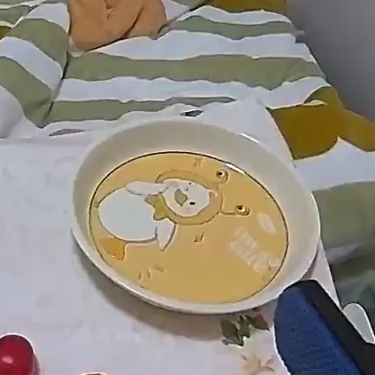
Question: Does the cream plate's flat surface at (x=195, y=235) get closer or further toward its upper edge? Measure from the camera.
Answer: further

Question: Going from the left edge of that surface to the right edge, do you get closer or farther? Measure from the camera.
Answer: farther

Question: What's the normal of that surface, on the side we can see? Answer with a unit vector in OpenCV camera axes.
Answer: (0.18, -0.69, -0.70)

